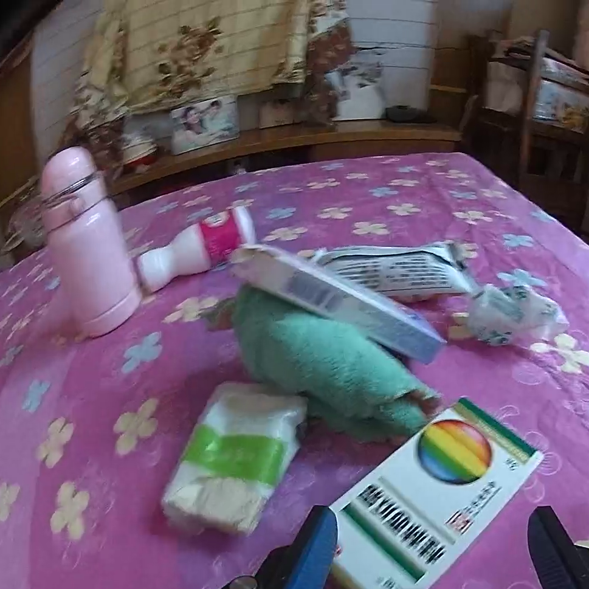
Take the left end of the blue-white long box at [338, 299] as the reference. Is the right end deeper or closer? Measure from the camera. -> Deeper.
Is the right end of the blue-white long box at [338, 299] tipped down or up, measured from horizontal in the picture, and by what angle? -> 25 deg down.
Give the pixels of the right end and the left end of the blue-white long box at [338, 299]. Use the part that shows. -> [442, 349] and [233, 253]
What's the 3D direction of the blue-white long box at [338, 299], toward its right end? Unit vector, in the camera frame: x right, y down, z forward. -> (0.89, 0.40, 0.23)
